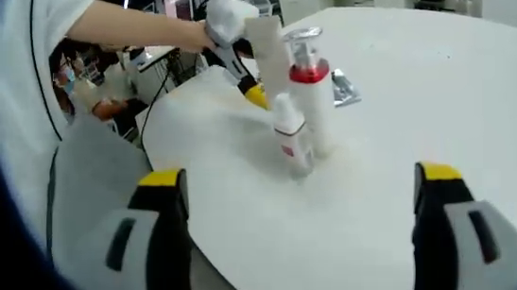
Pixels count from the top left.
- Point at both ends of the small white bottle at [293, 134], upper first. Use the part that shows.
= [279, 93] and [307, 175]
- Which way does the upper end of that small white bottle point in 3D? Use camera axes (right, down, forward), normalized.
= [-0.34, -0.73, -0.59]
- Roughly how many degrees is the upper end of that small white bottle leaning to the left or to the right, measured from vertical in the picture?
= To the left by 19 degrees.
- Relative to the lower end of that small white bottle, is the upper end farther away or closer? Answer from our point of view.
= Closer.
